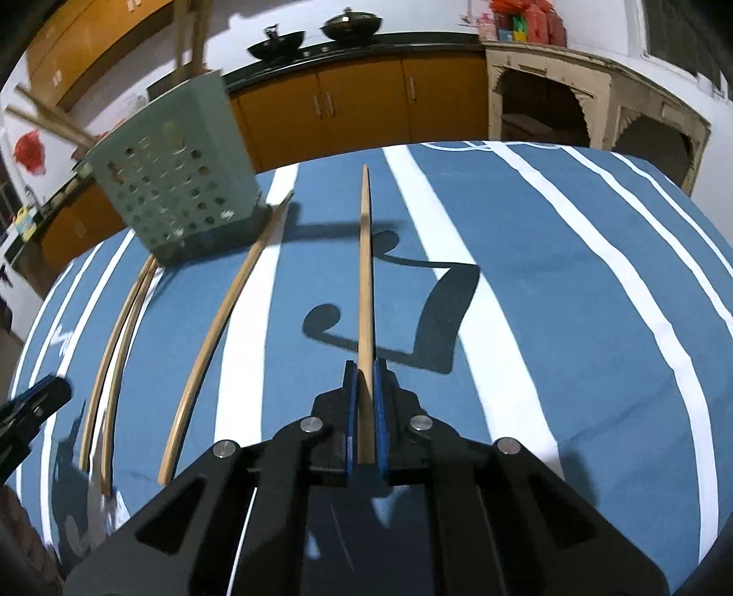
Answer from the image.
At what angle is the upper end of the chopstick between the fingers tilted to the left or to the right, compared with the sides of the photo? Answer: 0°
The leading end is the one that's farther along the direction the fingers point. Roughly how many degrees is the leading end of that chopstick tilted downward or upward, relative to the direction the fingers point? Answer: 33° upward
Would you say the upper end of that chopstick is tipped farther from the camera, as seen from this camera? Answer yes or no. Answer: Yes
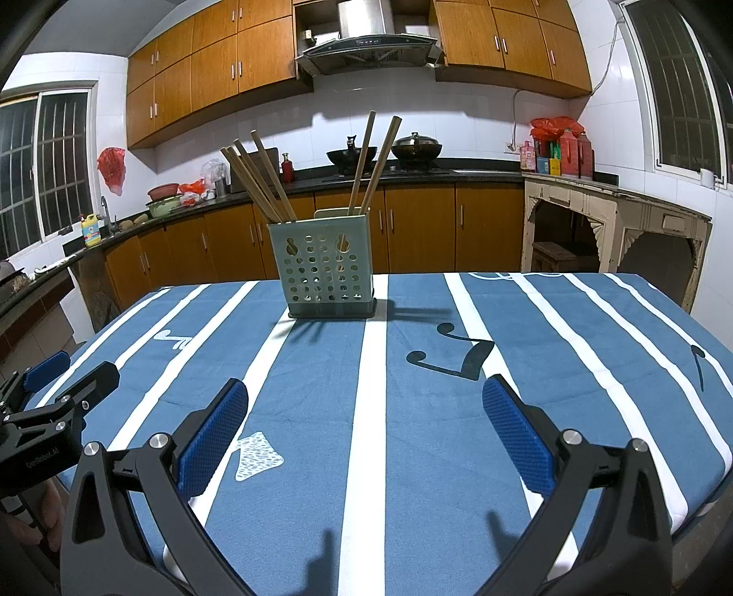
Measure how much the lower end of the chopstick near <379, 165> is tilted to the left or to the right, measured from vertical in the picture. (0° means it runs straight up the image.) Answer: 20° to the left
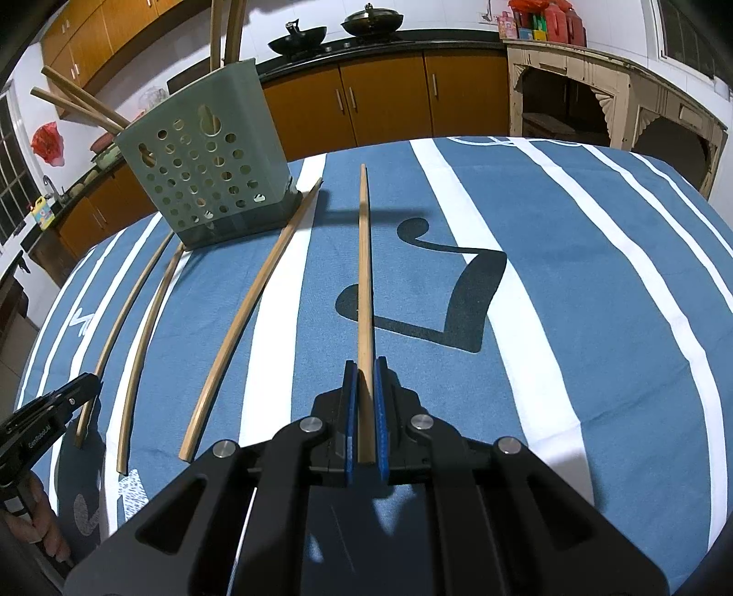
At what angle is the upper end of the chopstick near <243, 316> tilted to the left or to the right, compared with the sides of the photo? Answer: 26° to the right
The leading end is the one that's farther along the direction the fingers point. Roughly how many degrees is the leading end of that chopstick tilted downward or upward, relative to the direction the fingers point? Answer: 37° upward
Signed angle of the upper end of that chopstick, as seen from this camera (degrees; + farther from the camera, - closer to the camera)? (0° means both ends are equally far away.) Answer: 35
